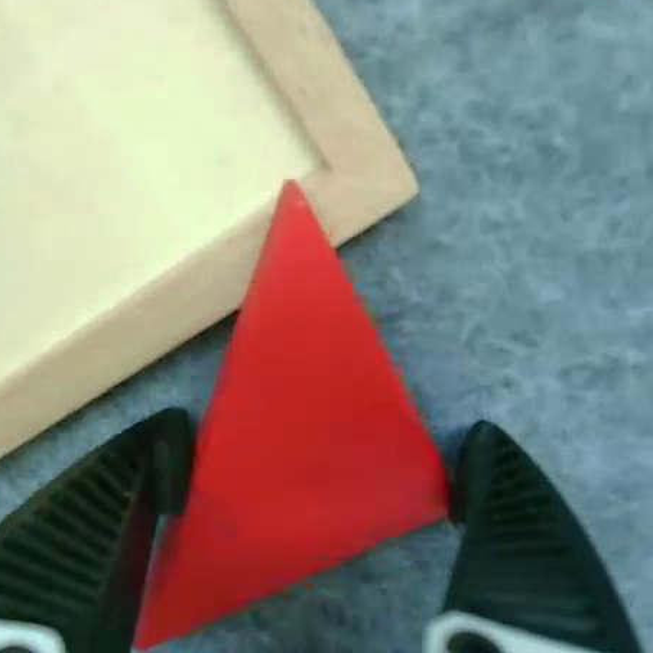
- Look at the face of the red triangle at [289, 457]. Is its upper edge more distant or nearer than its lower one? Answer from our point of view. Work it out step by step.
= Normal (right, down, forward): [0.14, 0.47, -0.87]
Result: nearer
